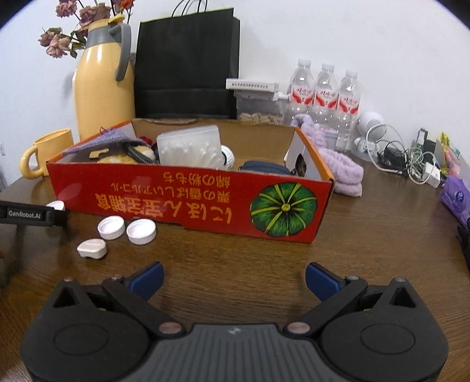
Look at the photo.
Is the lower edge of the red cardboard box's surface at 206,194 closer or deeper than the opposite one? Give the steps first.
Normal (right, down, forward): [-0.12, 0.51, -0.85]
Result: deeper
